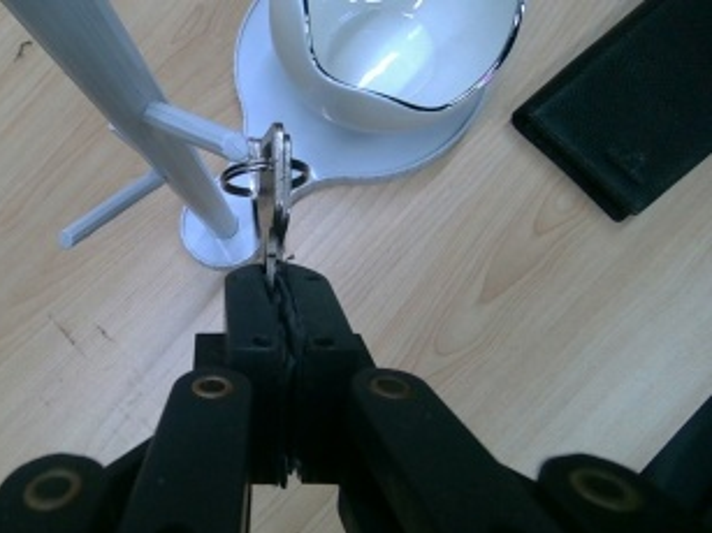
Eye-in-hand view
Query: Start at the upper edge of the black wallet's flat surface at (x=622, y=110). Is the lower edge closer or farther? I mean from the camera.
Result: Closer.
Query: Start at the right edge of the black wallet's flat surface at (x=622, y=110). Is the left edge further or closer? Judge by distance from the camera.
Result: Closer.
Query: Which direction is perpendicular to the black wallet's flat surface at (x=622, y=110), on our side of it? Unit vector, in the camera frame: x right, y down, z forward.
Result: [0.15, -0.14, -0.98]
